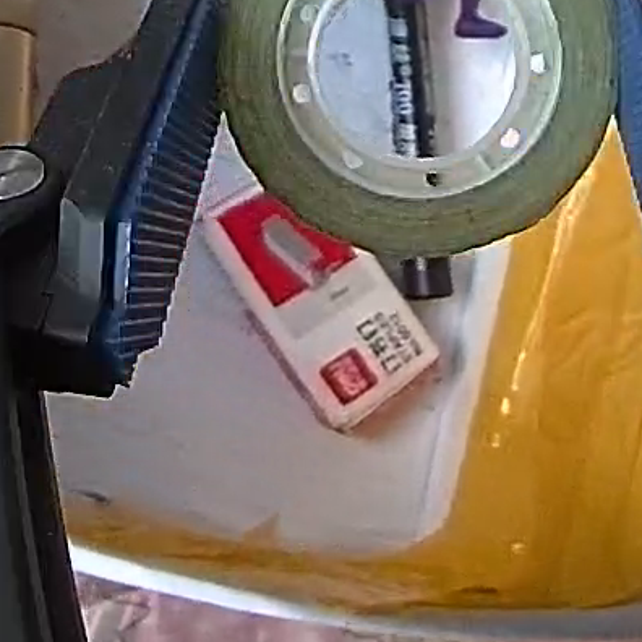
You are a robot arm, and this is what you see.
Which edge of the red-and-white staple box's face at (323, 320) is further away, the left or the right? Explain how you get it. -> Normal (right, down, forward): (0.34, -0.05, -0.94)
Result: the right edge
